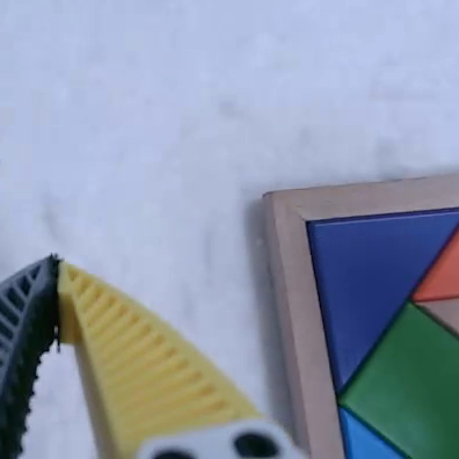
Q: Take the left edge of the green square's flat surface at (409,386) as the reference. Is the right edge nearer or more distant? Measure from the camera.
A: more distant
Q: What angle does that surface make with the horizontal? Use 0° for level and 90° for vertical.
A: 1 degree
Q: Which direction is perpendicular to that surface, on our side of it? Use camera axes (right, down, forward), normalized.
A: x=0.27, y=-0.08, z=-0.96
